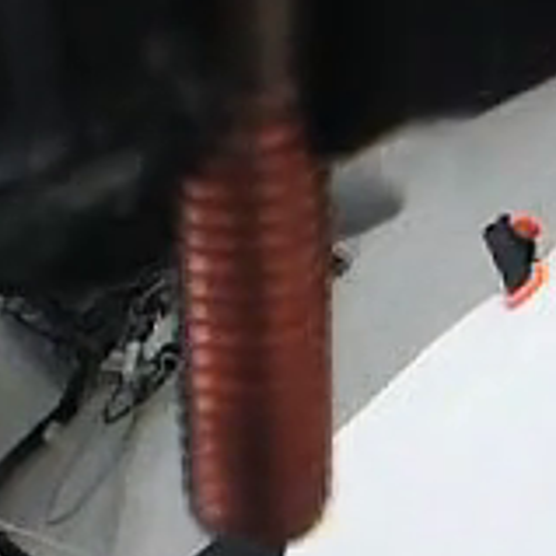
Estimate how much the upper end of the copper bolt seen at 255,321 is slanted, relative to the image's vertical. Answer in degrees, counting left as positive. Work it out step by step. Ends: upper 250,96; lower 259,544
Result: 1
